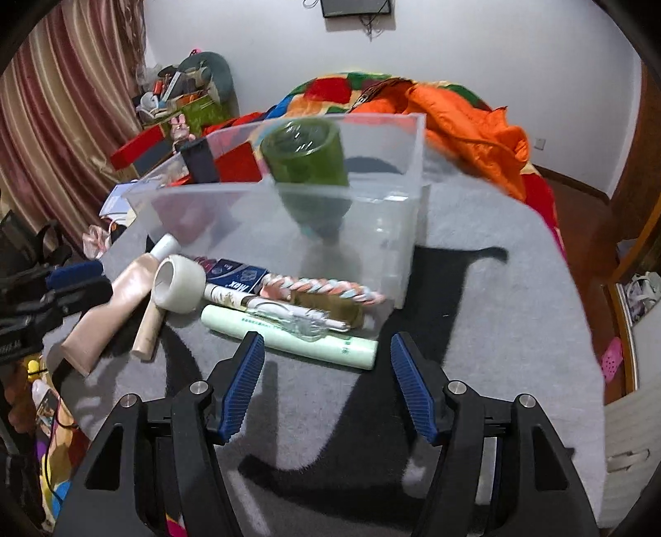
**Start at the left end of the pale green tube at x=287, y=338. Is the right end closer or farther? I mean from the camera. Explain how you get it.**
Ends: right x=374, y=361; left x=202, y=310
Axis, left to right (right, down, forward): (0.95, 0.17, -0.27)
Result: closer

